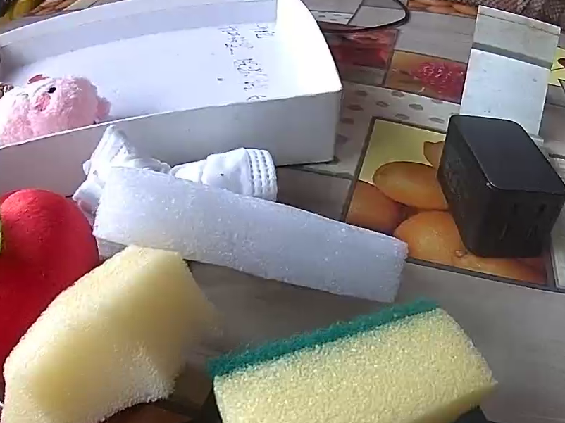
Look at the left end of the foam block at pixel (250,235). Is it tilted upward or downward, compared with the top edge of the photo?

Up.

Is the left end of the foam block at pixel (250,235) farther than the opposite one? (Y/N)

N

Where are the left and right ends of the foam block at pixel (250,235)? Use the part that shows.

(101,195) and (400,277)

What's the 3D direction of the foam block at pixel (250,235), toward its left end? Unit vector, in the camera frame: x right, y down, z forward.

x=-0.93, y=-0.28, z=-0.25

